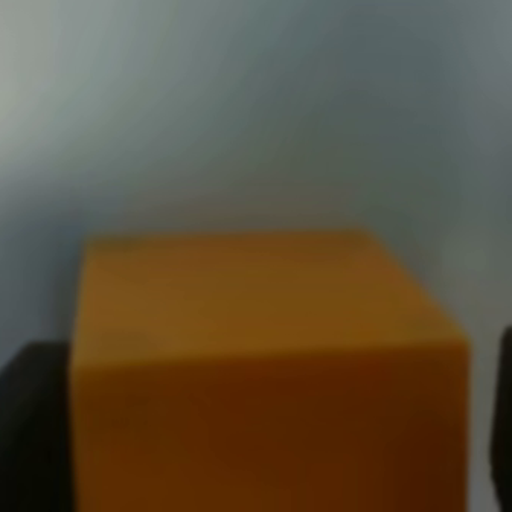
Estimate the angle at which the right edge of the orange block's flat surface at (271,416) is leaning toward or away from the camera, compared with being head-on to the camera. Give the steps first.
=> Normal (right, down, forward): x=0.14, y=0.22, z=-0.96
Result: 10 degrees away
